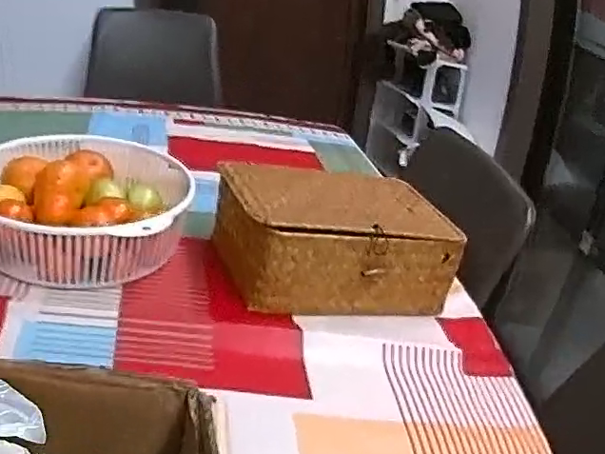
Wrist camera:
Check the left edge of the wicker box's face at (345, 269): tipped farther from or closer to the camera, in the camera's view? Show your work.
Normal (right, down, forward): x=0.37, y=0.42, z=-0.83
Result: closer
